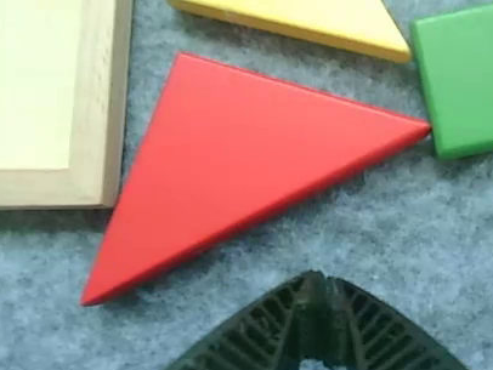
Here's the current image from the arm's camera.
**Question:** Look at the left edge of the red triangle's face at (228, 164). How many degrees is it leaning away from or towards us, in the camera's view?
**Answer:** away from us by 20 deg

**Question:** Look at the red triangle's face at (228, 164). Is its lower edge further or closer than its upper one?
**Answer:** closer

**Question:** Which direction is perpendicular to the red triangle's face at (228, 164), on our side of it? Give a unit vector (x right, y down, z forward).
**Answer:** [-0.30, -0.18, -0.94]

